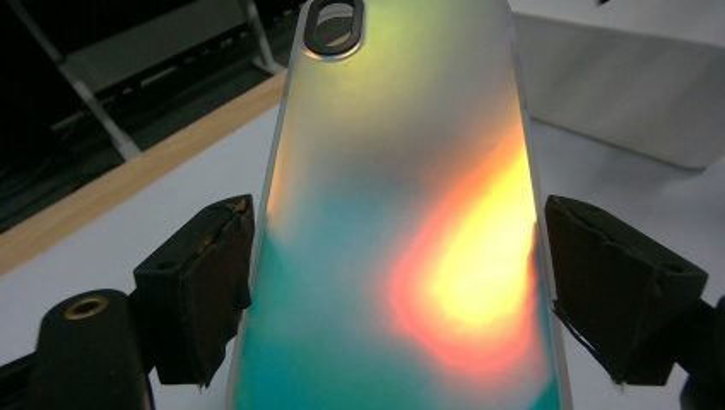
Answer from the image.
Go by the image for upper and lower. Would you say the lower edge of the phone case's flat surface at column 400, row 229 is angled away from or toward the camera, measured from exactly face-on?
Toward
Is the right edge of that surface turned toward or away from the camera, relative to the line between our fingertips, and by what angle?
7° toward
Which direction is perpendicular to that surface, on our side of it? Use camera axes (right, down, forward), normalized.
[-0.12, -0.40, -0.91]
